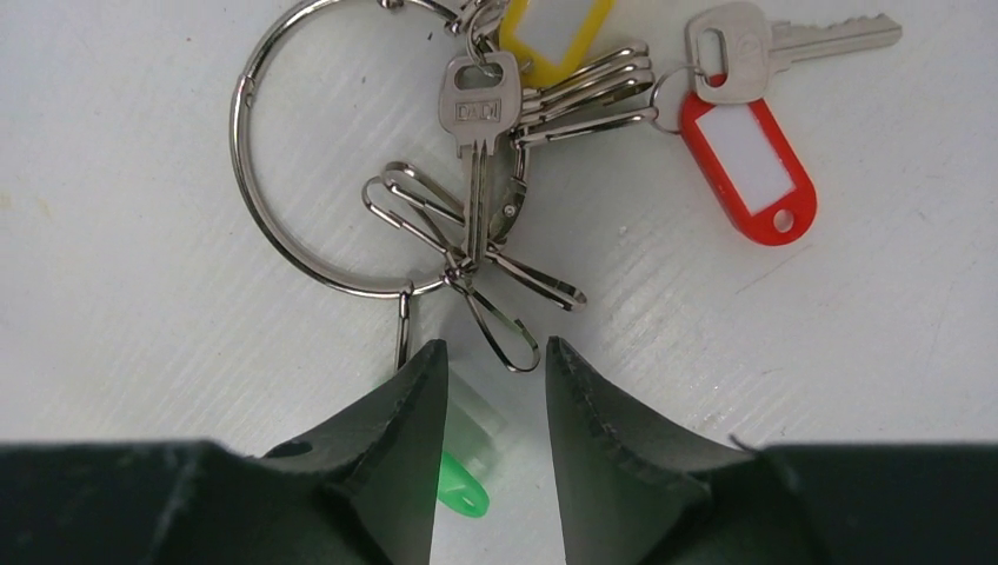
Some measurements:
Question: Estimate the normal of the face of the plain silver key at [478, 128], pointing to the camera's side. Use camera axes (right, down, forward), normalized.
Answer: [-0.40, 0.12, -0.91]

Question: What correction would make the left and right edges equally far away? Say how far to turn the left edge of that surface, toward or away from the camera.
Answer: Turn it 26° toward the camera.

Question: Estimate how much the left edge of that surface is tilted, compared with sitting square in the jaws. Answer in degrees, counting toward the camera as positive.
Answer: -23

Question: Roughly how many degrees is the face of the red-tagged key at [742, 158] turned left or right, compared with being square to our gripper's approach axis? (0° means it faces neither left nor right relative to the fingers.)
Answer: 3° left.

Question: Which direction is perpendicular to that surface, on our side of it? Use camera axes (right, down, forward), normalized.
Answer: [-0.05, 0.13, -0.99]

